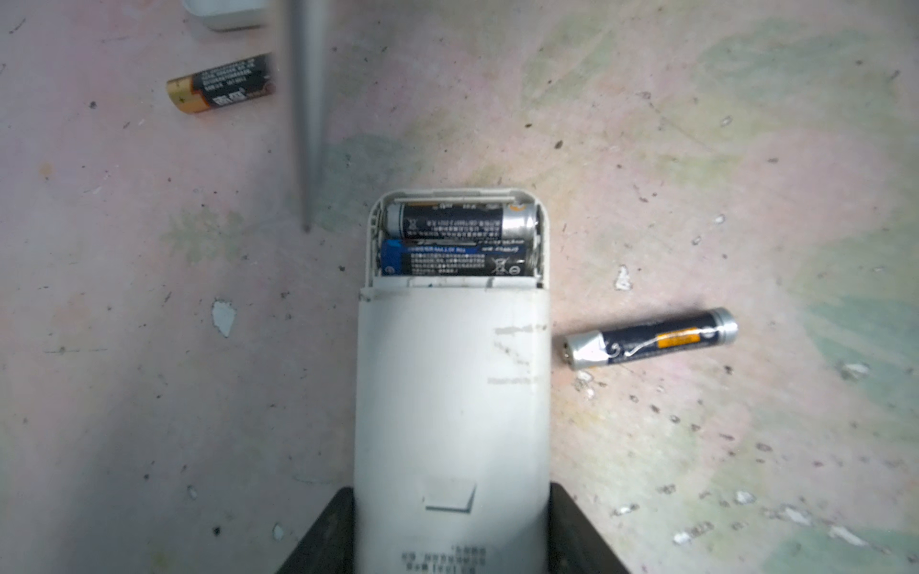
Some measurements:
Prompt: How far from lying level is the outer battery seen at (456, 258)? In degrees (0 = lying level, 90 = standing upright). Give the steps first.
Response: Ends: left (380, 257); right (533, 260)
Axis, right to left (right, down, forward): x=-1.00, y=-0.02, z=0.05
Up: x=-0.12, y=-0.14, z=-0.98
Result: 4°

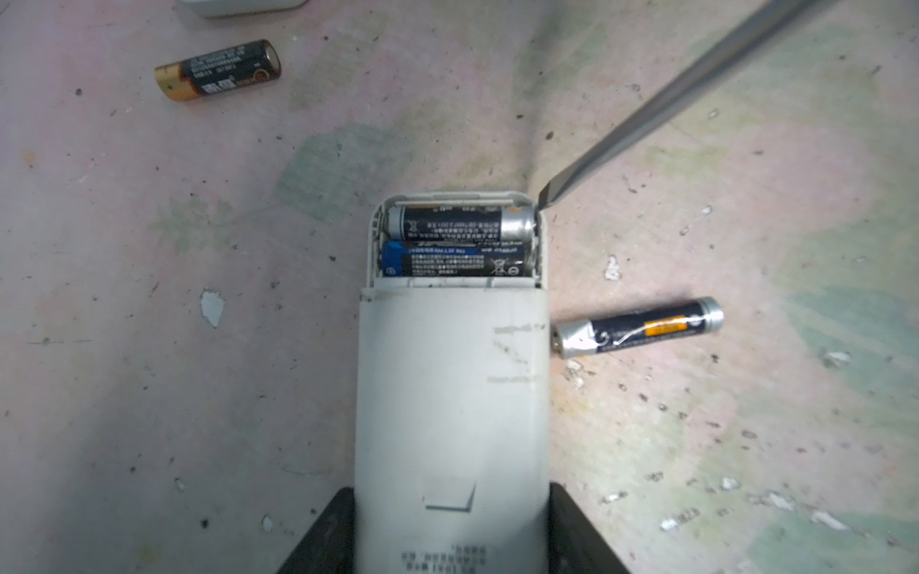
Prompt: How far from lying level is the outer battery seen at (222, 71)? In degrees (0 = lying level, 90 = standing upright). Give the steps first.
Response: Ends: right (277, 56); left (160, 88)
Axis, left to right (right, down, forward): x=0.99, y=-0.15, z=-0.07
Up: x=-0.10, y=-0.14, z=-0.98
Result: 1°

